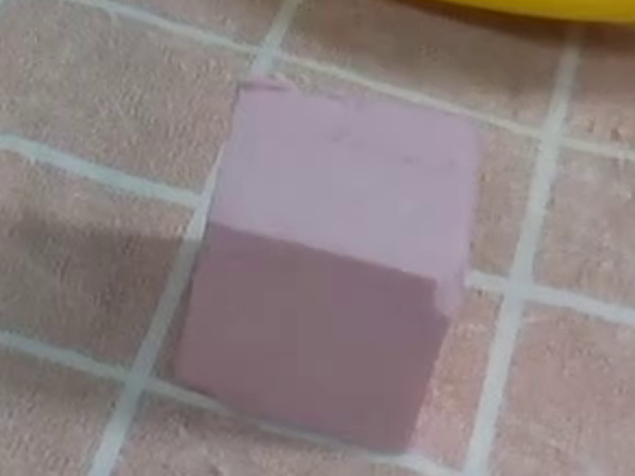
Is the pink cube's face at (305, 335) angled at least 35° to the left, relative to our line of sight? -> No
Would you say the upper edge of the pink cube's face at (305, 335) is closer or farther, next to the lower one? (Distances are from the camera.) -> Closer
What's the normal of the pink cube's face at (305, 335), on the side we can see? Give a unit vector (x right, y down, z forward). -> (-0.16, 0.63, -0.76)
